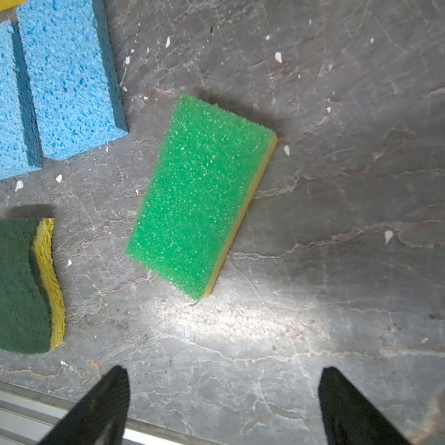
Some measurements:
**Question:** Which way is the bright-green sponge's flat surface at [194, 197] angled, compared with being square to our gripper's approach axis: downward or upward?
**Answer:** Up

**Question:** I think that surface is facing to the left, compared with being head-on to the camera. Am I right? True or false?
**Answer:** True

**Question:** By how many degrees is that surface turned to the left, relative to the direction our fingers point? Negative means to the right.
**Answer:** 19

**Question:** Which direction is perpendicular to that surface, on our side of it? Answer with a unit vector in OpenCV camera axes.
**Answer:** [-0.31, 0.04, -0.95]

